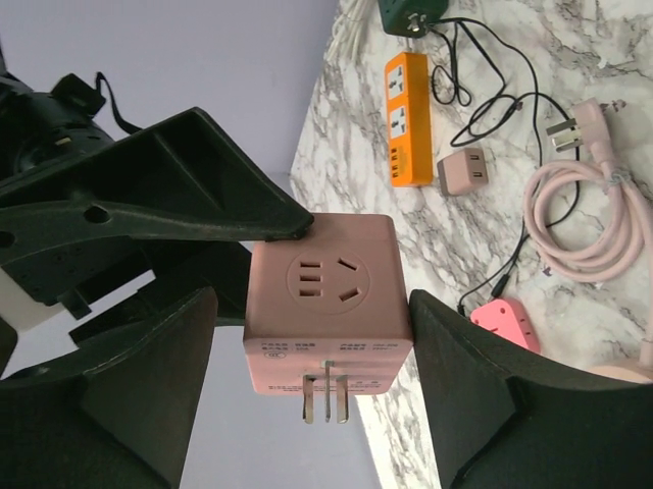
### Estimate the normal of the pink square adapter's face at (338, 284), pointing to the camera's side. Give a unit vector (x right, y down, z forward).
x=0.03, y=-0.62, z=-0.79

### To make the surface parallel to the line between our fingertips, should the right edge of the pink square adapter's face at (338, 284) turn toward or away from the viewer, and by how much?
turn it 2 degrees toward the viewer

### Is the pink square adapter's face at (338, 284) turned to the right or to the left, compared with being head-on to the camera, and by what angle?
4 degrees right

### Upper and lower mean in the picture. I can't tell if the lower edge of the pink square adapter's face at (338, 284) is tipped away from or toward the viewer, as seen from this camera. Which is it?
toward

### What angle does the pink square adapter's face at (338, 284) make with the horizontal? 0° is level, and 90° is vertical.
77 degrees

